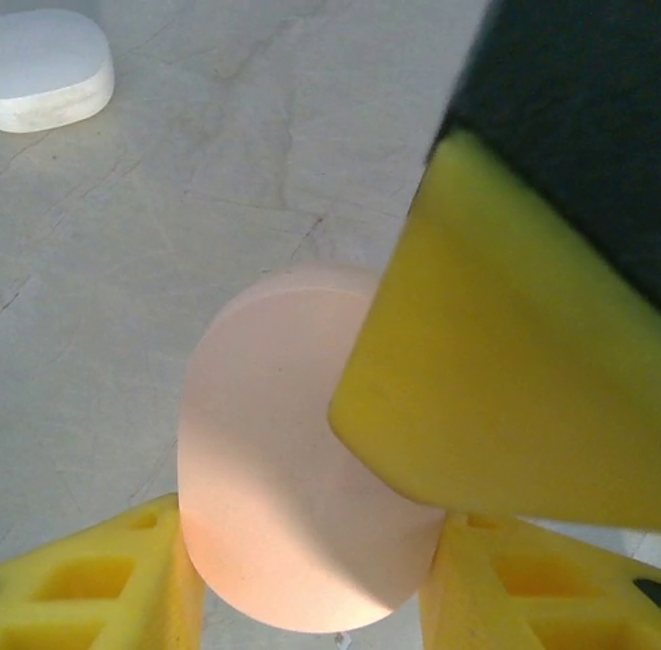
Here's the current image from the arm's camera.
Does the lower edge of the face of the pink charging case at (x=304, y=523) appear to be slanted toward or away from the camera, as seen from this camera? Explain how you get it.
Normal (right, down, forward): [-0.01, 0.28, -0.96]
Result: Away from the camera.
